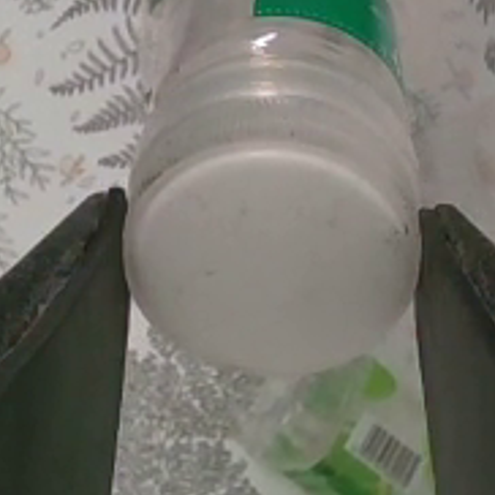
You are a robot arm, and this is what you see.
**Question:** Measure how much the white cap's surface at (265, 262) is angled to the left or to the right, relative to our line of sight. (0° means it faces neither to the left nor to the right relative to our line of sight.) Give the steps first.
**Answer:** Normal (right, down, forward): [-0.06, 0.61, -0.79]
Result: 3° to the left.

